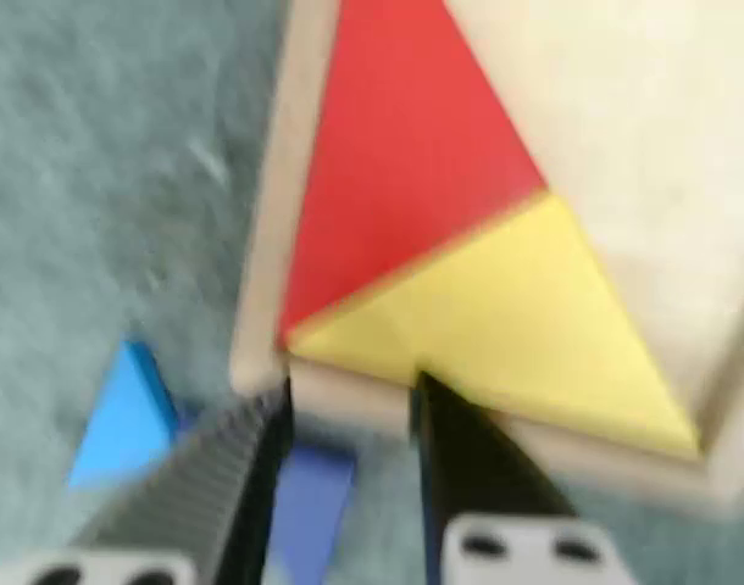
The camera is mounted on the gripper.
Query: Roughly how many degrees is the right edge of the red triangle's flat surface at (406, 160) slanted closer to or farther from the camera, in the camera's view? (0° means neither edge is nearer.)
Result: 0°
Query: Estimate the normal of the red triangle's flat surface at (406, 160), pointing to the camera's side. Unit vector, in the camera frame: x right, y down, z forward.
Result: (-0.06, 0.30, -0.95)
